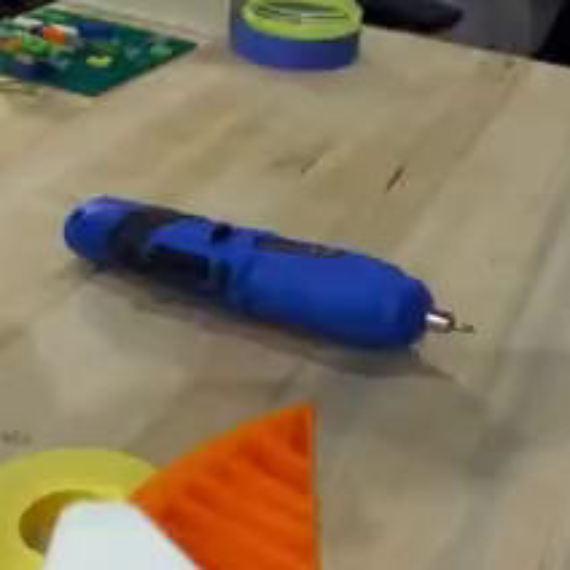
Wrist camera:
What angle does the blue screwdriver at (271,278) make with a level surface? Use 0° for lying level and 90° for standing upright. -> 1 degree.
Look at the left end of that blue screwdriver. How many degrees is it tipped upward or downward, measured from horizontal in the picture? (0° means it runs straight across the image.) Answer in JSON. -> {"direction": "up", "degrees": 16}
